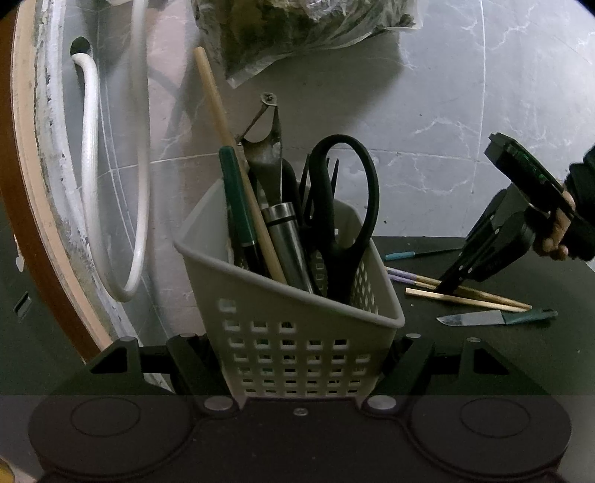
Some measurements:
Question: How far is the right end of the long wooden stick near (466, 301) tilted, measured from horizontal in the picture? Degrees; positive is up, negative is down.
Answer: -10

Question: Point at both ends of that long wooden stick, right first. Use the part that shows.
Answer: (526, 311) and (405, 290)

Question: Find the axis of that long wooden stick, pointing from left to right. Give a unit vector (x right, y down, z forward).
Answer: (0.95, 0.15, -0.29)

